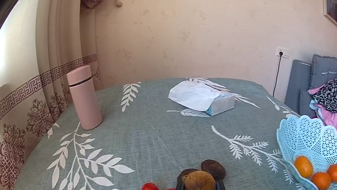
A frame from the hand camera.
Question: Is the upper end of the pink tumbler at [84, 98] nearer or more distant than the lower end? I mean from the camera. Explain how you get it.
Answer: Ends: upper [78, 67]; lower [93, 128]
Axis, lower to upper (right, down, forward): x=-0.03, y=-0.93, z=-0.37
Result: Nearer

